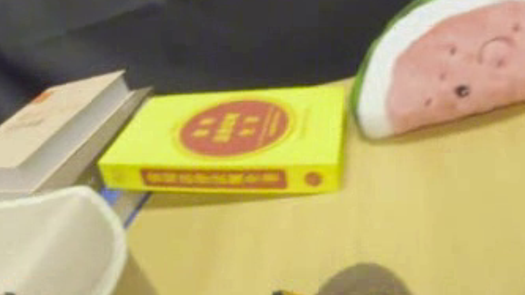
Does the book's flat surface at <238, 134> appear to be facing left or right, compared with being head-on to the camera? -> left
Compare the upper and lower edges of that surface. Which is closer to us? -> the lower edge
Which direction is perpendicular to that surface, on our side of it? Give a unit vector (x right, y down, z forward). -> (-0.13, -0.80, -0.58)
